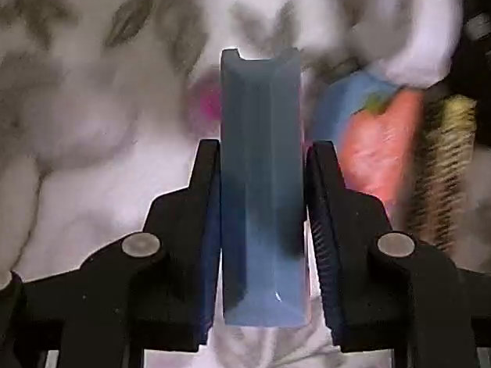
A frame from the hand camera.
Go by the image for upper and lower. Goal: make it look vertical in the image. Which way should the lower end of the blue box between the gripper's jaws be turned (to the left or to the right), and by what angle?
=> 0 degrees
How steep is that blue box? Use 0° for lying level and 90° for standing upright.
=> 7 degrees
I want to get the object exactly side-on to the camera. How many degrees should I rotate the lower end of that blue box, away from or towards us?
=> Turn it away from us by 5 degrees
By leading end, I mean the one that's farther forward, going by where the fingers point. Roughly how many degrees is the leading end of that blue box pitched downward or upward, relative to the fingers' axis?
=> Upward by 51 degrees
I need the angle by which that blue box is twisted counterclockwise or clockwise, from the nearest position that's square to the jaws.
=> 0 degrees
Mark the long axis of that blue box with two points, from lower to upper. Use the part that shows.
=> (263, 328) and (262, 51)
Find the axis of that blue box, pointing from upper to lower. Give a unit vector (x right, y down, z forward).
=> (0.00, 1.00, -0.10)
